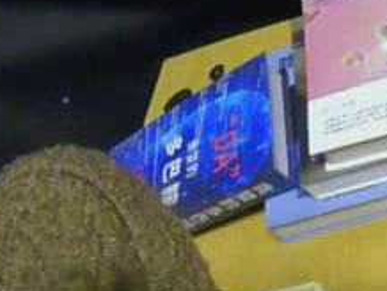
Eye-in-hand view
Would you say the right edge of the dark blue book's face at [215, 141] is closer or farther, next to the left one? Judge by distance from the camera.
Closer
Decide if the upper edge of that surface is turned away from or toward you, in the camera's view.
Away
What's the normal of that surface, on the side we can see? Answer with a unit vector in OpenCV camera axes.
[-0.72, -0.46, -0.52]
